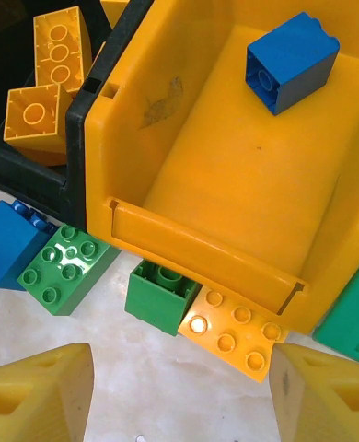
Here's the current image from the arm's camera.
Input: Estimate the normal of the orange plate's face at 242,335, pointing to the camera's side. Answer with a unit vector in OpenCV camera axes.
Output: [-0.17, -0.22, -0.96]
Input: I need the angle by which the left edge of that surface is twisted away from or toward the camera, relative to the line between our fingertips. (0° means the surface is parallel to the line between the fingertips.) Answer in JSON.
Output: {"direction": "away", "degrees": 10}
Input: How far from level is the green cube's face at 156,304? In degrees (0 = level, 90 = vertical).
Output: 43 degrees.
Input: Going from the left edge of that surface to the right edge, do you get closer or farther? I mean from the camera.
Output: Closer.
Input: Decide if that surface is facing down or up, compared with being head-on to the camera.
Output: Down.
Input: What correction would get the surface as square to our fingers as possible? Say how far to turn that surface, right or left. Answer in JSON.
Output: {"turn": "right", "degrees": 25}
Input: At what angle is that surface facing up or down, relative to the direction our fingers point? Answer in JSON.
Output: {"direction": "down", "degrees": 4}
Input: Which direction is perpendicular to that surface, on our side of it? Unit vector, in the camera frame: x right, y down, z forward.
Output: [-0.41, 0.44, -0.80]
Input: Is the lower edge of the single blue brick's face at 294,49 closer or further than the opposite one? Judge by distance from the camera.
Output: Closer.
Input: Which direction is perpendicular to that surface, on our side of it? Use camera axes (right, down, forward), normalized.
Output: [-0.14, -0.23, -0.96]
